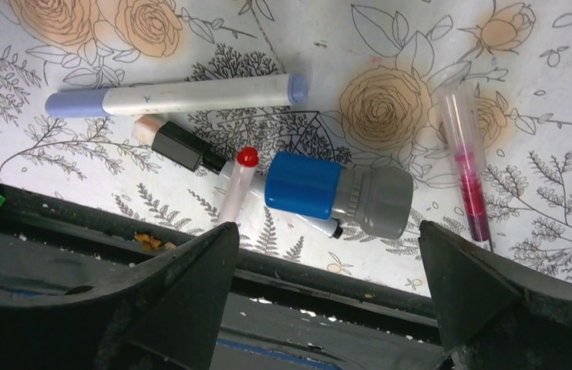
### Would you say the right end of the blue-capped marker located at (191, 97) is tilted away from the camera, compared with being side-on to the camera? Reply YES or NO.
NO

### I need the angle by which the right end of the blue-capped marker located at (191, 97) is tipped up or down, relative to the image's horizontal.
4 degrees up.

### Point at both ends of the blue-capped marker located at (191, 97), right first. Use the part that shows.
(307, 88) and (45, 107)

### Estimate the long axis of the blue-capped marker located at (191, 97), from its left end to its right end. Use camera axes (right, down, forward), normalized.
(0.97, -0.03, -0.25)

